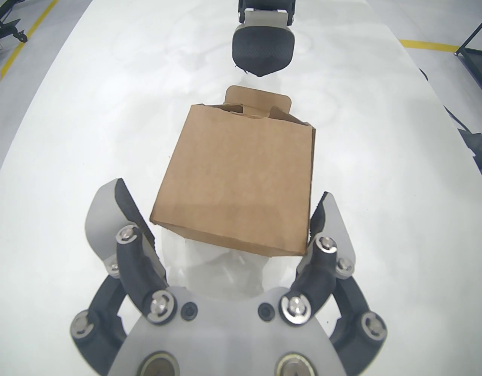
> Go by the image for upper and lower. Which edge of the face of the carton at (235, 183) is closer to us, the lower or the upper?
Lower.
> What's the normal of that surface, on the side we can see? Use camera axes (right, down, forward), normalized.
(0.05, -0.38, -0.93)
